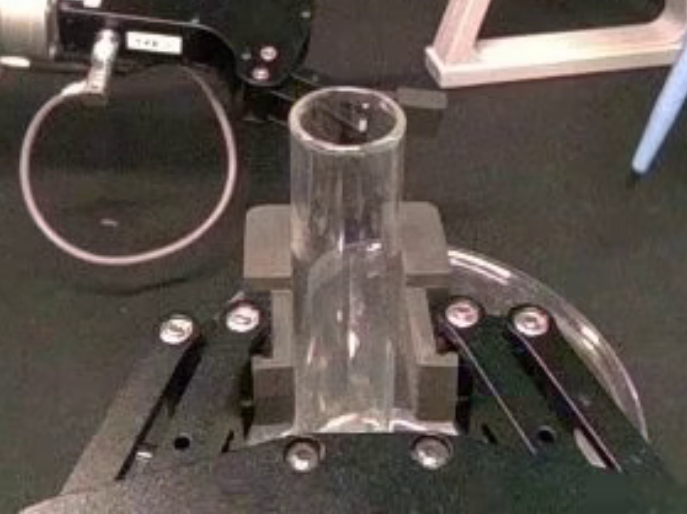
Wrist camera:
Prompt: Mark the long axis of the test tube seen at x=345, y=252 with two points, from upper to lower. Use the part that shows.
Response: x=339, y=89 and x=352, y=432

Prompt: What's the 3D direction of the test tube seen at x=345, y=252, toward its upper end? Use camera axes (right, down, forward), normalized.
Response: x=-0.03, y=-0.89, z=-0.46

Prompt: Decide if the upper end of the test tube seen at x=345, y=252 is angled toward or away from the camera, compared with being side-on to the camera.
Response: Toward the camera

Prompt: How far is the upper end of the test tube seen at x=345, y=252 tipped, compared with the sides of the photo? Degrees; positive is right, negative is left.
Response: -2

